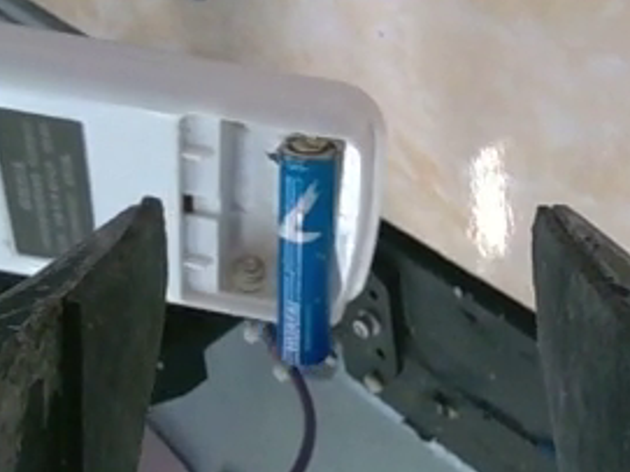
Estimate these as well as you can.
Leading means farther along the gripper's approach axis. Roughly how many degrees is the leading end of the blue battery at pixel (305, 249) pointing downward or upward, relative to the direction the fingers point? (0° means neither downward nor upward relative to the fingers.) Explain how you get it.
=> Ends: upper (309, 136); lower (302, 366)
Axis, lower to upper (right, down, forward): x=0.03, y=-0.86, z=-0.52
Fingers: x=0.03, y=-0.85, z=0.52
Result: up by 63 degrees
